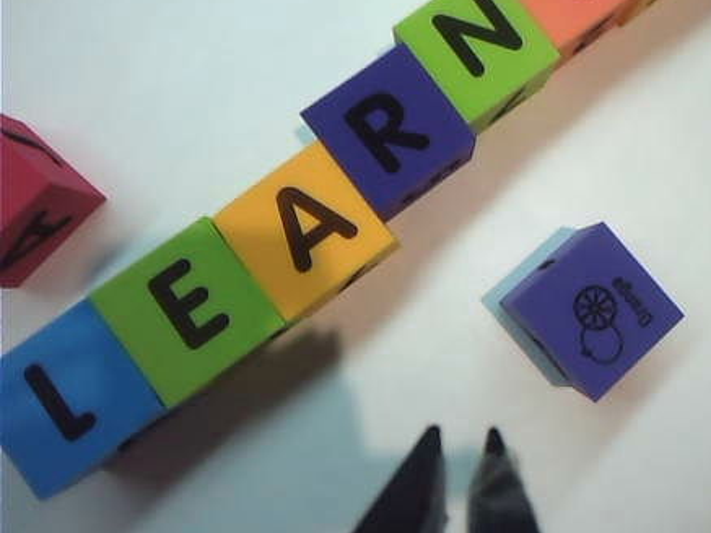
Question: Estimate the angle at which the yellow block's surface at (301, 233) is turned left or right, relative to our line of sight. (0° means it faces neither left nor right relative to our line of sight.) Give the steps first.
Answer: Normal (right, down, forward): [-0.09, -0.01, -1.00]
Result: left by 9°

